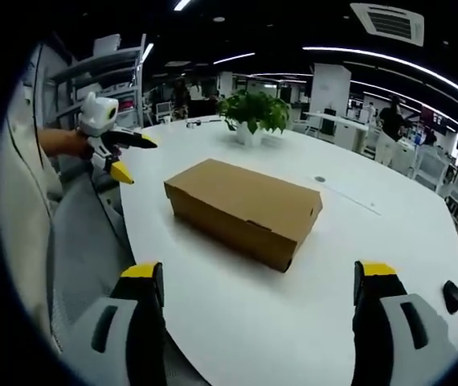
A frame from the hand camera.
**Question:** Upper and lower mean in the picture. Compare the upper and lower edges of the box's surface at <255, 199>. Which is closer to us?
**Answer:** lower

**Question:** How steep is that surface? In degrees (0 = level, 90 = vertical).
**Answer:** 1°

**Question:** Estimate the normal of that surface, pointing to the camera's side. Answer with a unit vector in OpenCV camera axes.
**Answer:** [-0.04, -0.83, -0.56]

